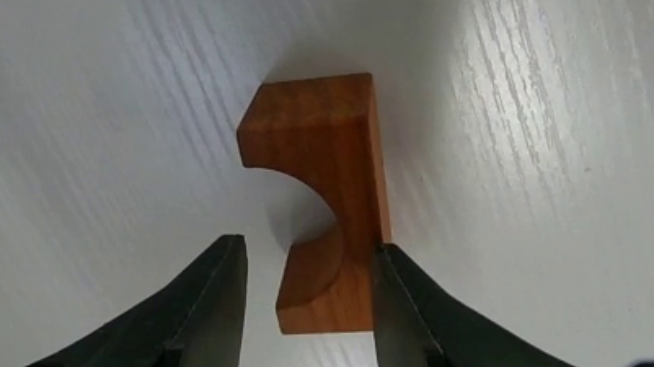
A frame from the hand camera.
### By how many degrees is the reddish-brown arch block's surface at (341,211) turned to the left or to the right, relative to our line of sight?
to the left by 5°

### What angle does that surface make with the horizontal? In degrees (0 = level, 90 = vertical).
1°

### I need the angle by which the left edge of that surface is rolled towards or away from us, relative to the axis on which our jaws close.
away from us by 7°

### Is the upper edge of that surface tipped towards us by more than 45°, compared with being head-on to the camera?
no

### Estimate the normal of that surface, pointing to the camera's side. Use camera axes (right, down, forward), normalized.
x=-0.09, y=0.48, z=-0.87

